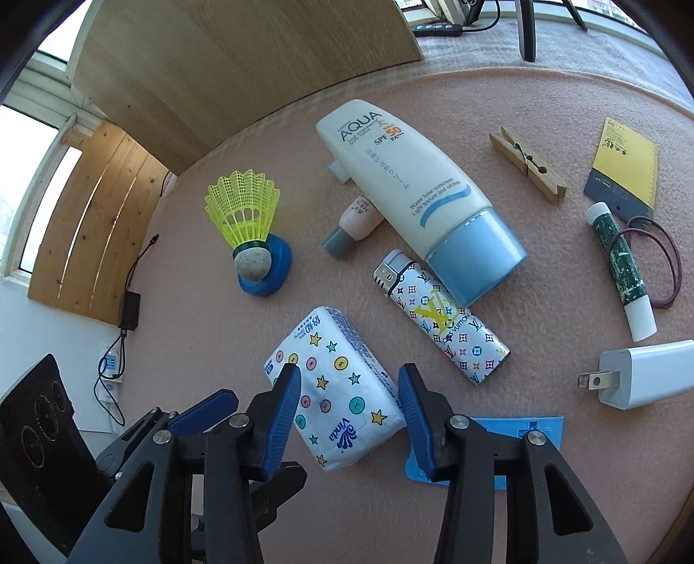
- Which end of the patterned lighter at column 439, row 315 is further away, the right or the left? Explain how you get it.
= Ends: right column 494, row 370; left column 382, row 261
Axis, left to right (right, down, forward): [0.56, 0.61, -0.57]
Result: left
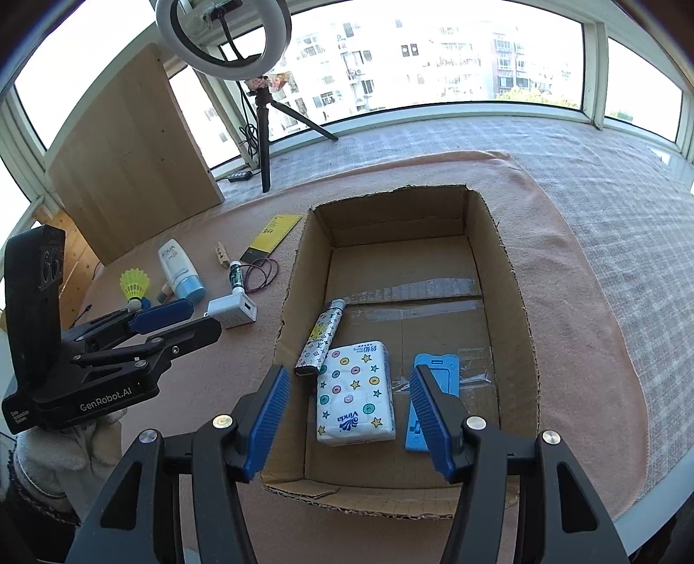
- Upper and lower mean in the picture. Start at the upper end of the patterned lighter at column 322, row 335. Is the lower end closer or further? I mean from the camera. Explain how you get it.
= Ends: lower column 305, row 372; upper column 339, row 298
Axis, upper to lower (right, down, forward): [-0.26, 0.56, -0.79]
Result: closer
